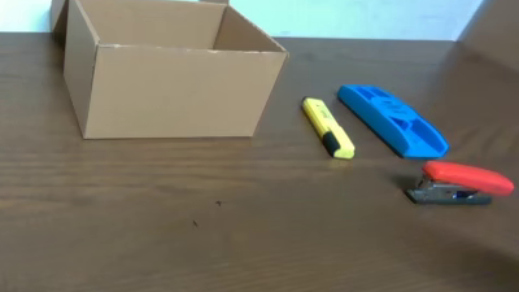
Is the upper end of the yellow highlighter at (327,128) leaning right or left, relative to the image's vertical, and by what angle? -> Left by 34 degrees
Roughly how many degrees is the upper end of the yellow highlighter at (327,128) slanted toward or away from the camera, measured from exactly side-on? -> Away from the camera by 50 degrees
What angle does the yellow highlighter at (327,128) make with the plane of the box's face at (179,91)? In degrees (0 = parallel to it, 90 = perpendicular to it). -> 75 degrees
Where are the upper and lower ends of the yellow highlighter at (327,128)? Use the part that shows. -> (306,97) and (348,159)
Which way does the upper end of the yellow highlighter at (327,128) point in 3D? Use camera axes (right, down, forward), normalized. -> (-0.23, -0.58, 0.78)
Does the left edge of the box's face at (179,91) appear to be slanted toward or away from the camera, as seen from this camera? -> Toward the camera
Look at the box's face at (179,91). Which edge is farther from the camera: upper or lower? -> The lower edge
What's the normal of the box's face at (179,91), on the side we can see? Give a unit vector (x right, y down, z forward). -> (0.45, 0.64, -0.62)
